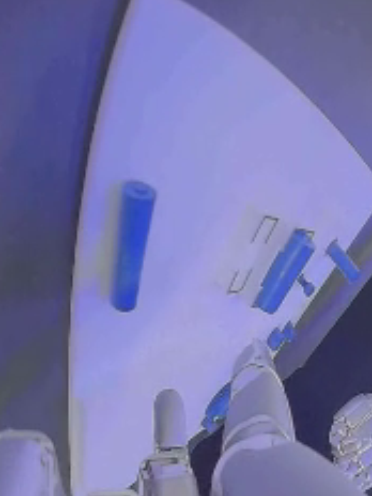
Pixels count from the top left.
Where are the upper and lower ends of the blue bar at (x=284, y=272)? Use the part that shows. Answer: (x=307, y=233) and (x=261, y=311)
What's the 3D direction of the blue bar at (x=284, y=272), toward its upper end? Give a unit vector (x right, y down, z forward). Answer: x=0.35, y=-0.83, z=-0.44
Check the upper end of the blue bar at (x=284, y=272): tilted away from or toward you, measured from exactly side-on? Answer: Toward
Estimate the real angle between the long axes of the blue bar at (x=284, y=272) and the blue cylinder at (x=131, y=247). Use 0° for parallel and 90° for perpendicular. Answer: 5°
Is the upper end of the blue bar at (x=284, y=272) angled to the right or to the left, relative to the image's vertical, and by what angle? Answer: 31° right
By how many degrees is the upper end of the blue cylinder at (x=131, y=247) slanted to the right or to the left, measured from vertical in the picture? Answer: 9° right
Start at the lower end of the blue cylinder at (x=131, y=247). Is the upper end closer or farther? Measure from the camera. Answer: Closer
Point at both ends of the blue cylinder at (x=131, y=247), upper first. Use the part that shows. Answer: (x=142, y=182) and (x=123, y=311)
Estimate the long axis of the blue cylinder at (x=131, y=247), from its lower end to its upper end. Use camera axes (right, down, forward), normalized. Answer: x=0.27, y=-0.83, z=-0.48
